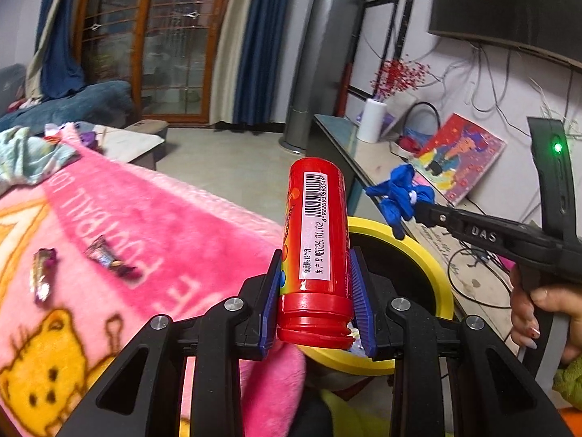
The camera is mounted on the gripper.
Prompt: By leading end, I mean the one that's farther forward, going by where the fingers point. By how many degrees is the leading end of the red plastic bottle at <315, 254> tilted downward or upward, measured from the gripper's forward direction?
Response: 38° upward

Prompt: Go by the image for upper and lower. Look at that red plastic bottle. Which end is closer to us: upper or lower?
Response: The lower end

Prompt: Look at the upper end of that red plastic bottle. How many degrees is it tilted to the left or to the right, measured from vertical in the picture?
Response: 1° to the right

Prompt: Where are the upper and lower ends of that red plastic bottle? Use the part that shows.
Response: <316, 157> and <314, 349>

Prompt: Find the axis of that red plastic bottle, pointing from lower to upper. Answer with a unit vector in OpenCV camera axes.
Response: (0.07, -0.84, 0.53)

